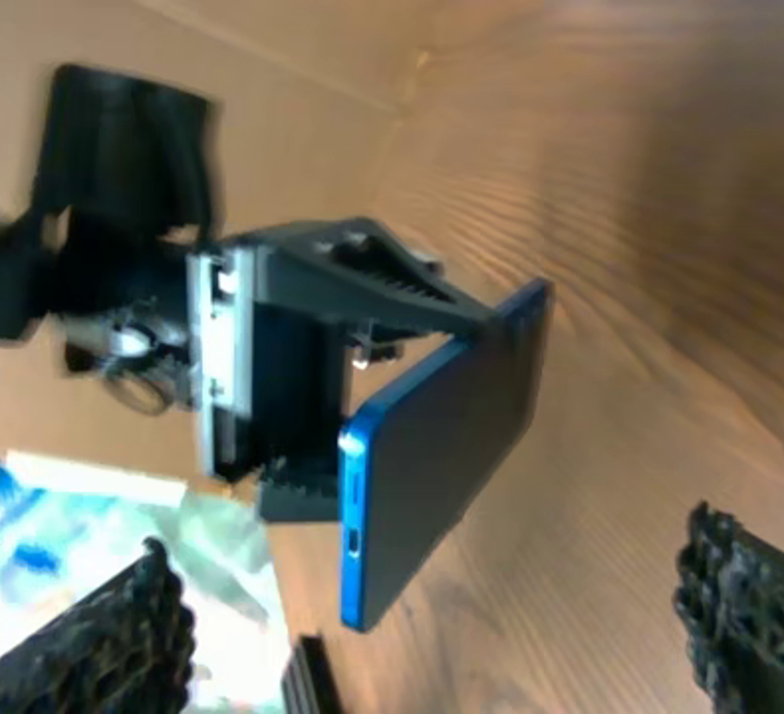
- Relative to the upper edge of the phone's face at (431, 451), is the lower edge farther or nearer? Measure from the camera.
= Farther
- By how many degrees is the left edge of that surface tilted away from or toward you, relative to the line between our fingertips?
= Toward me by 62 degrees
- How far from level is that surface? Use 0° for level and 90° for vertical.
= 50 degrees
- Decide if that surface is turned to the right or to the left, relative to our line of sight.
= To the right
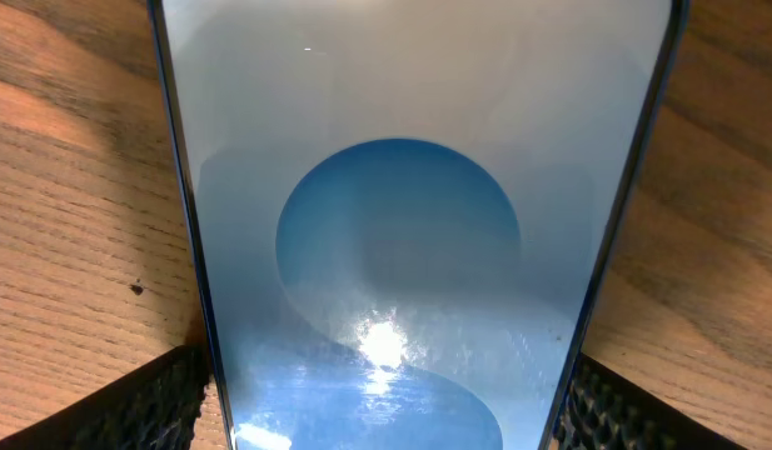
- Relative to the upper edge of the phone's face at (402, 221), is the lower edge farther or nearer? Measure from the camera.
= Farther
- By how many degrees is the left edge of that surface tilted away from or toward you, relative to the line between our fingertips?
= 0 degrees
